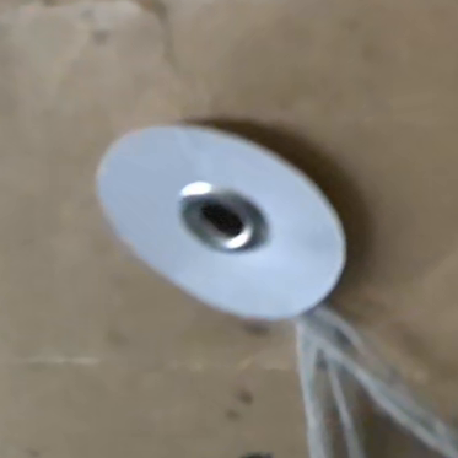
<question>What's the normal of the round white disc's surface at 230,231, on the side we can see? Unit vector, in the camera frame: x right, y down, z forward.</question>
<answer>x=-0.35, y=0.66, z=-0.67</answer>
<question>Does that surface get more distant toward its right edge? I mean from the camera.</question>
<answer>no</answer>
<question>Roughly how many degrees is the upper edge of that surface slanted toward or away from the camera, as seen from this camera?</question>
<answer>45 degrees toward the camera</answer>
